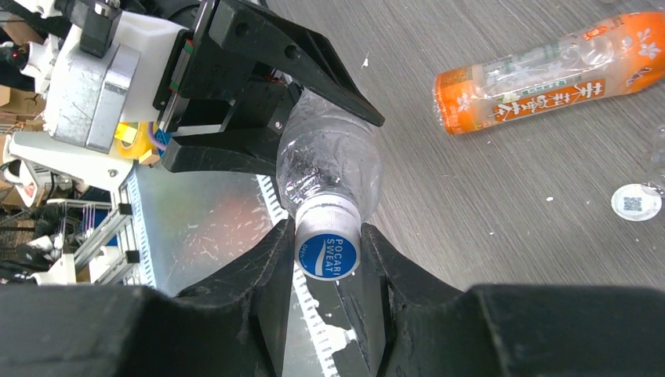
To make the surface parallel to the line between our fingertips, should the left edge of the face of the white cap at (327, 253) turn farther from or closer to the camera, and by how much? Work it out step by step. Normal (right, down, forward): (-0.05, 0.29, -0.96)
Line between the fingertips: (1.00, 0.01, 0.00)
Result: turn it 3 deg closer to the camera
